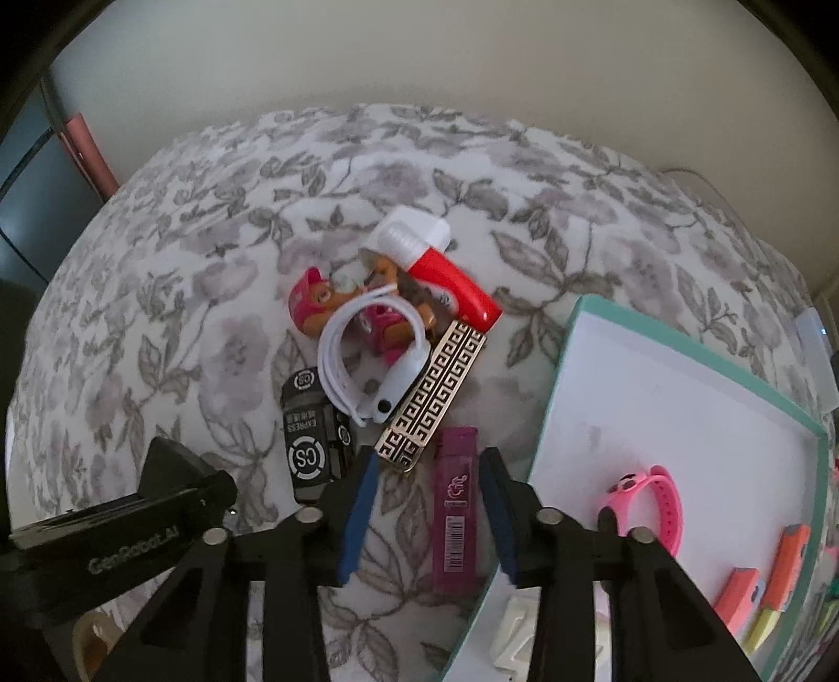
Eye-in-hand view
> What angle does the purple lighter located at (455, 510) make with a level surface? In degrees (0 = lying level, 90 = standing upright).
1 deg.
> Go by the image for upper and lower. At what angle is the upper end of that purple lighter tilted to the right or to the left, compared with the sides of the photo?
Right by 1 deg.
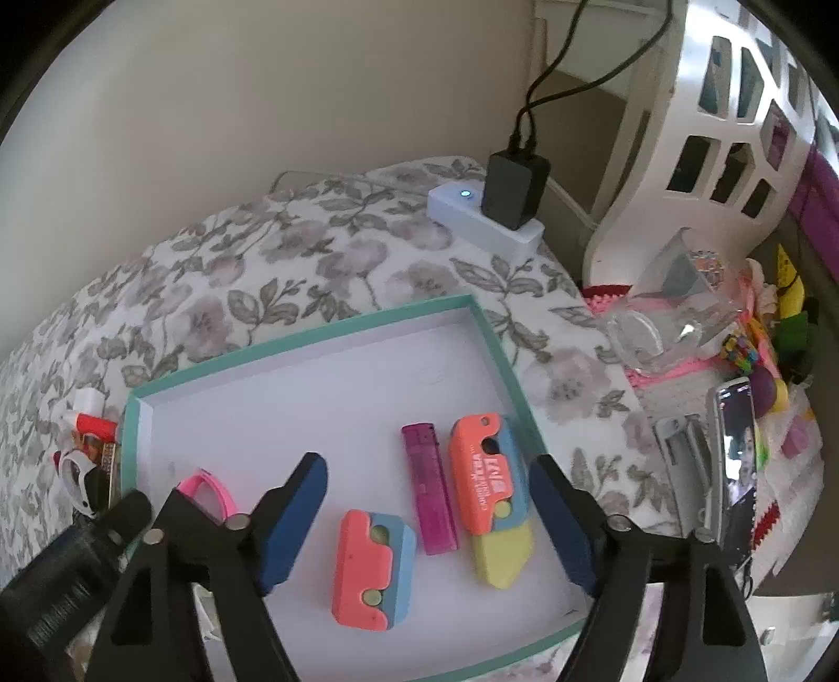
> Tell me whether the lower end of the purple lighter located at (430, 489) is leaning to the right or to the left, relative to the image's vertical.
Right.
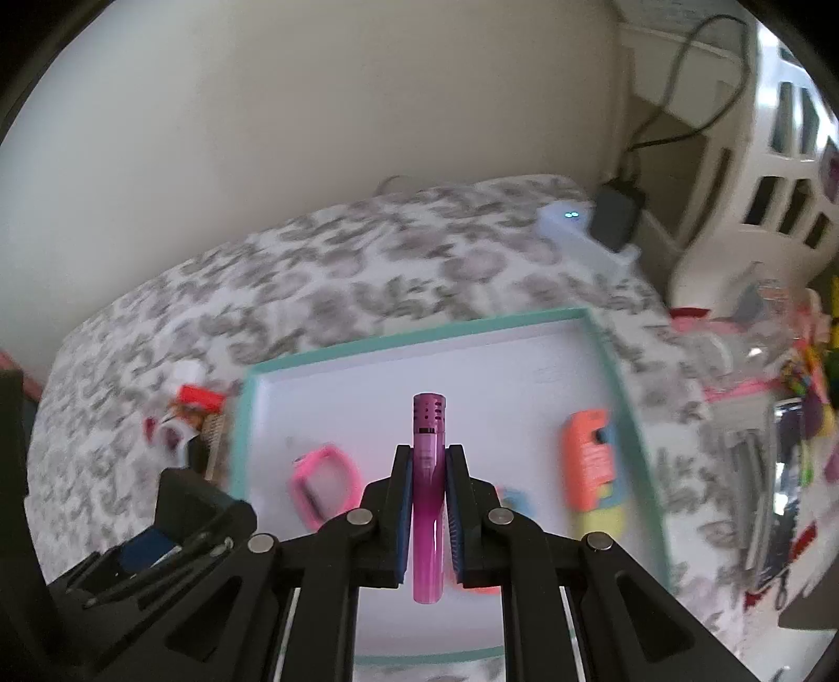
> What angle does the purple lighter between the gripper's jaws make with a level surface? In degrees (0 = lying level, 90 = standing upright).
20 deg.
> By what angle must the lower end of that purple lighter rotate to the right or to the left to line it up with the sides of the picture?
Turn it right by 1 deg.
